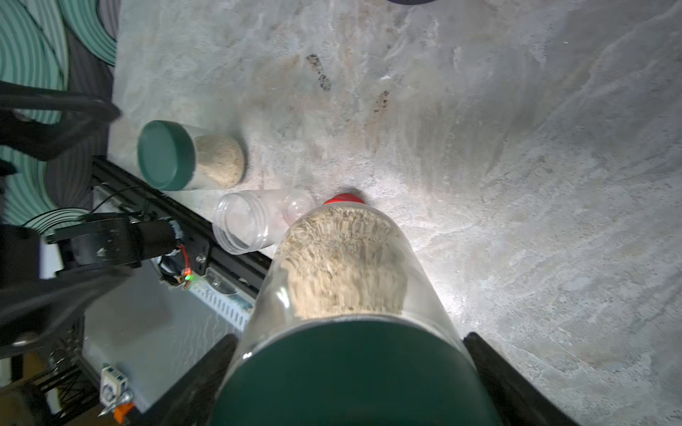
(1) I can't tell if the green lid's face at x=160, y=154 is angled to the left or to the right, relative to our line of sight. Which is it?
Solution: To the left.
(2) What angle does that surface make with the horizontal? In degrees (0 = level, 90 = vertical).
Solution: 4°.
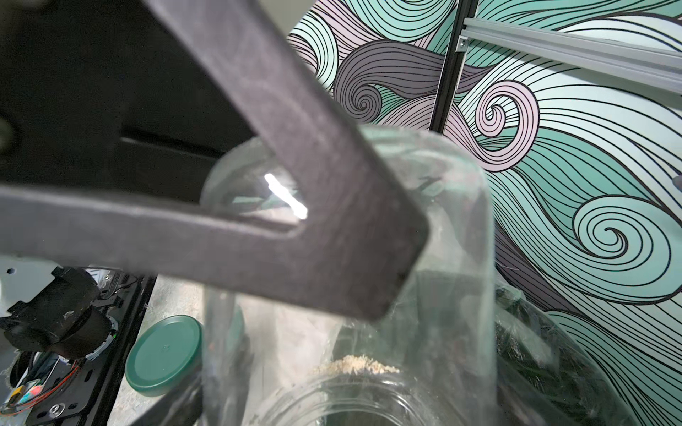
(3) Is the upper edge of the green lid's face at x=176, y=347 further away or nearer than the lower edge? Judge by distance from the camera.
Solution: Further away.
